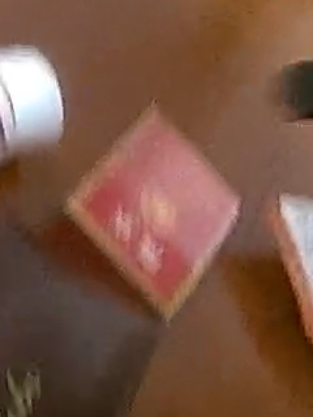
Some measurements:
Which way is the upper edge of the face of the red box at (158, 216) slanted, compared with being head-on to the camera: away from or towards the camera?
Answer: away from the camera
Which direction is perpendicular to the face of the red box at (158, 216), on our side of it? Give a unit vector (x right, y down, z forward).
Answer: x=0.54, y=-0.55, z=-0.63
